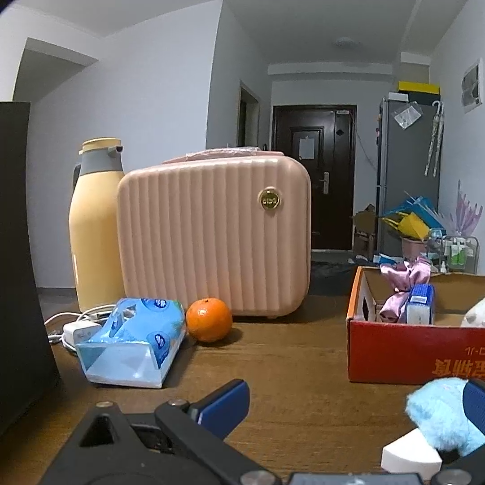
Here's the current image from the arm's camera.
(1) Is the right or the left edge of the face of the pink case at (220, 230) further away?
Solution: left
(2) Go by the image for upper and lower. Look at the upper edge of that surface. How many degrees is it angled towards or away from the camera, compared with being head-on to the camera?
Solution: towards by 8 degrees
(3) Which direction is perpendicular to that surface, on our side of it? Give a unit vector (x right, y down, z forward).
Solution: x=-0.25, y=0.16, z=-0.95
